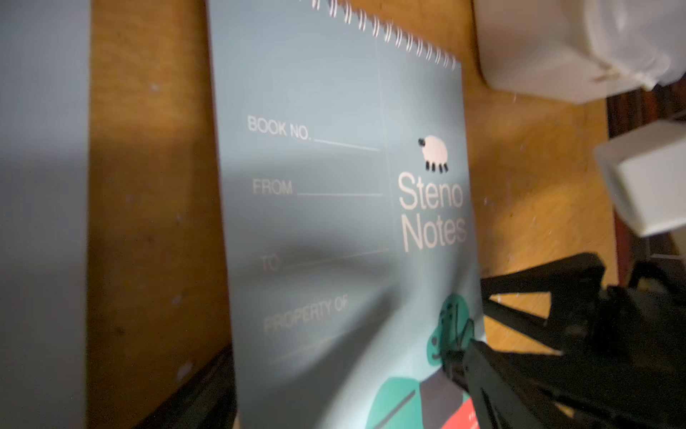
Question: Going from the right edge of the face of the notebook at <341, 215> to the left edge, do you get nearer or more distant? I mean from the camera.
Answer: nearer

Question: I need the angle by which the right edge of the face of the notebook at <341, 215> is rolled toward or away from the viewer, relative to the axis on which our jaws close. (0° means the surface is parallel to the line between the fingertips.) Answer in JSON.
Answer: {"direction": "away", "degrees": 34}

